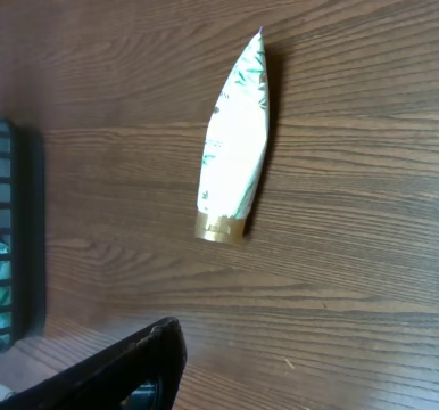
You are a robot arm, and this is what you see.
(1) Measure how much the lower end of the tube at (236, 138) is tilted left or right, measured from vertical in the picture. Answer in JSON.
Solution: {"direction": "left", "degrees": 10}
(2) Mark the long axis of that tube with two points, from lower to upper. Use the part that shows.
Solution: (218, 241) and (256, 28)
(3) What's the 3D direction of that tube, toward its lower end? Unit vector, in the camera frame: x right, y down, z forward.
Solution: (-0.16, 0.98, 0.14)
